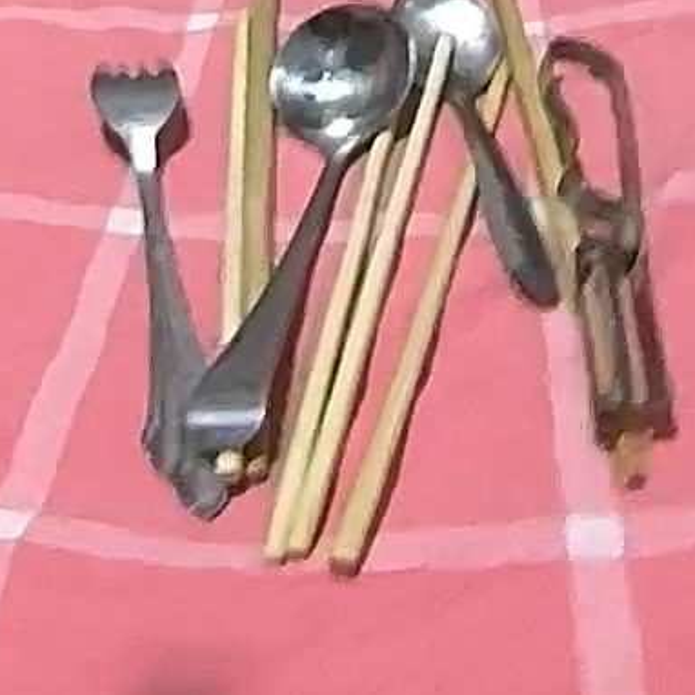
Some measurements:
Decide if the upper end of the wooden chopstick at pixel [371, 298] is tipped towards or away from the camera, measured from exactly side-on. away
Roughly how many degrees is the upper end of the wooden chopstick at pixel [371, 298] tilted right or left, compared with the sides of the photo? 16° right
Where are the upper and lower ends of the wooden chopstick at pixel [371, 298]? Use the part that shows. [445, 35] and [293, 555]
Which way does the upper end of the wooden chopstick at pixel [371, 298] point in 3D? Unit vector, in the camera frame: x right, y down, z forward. [0.21, -0.70, 0.68]
